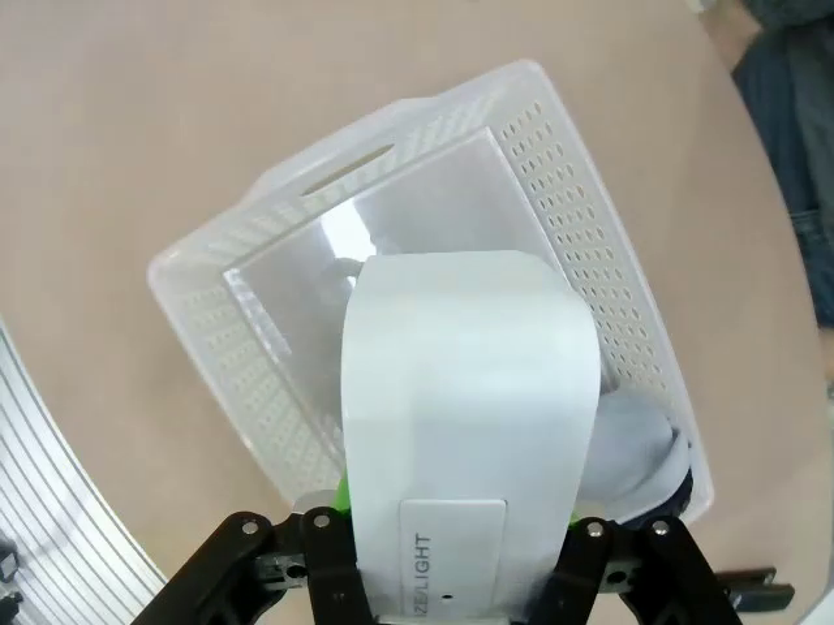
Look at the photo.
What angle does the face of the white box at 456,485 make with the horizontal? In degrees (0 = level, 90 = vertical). 14 degrees
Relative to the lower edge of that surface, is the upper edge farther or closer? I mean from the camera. closer
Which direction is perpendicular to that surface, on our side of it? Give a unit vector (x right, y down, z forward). (0.02, 0.30, -0.95)
